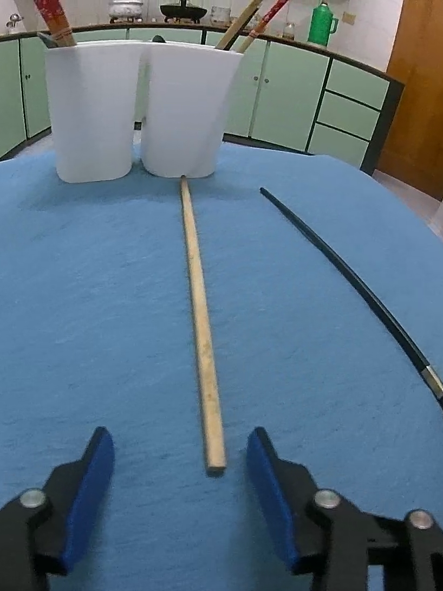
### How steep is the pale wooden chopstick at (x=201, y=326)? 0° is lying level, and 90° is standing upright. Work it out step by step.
Ends: upper (x=184, y=177); lower (x=216, y=475)
Axis, lower to upper (right, down, forward): (-0.12, -0.71, 0.70)
Up: (0.18, -0.72, -0.68)
Result: 1 deg

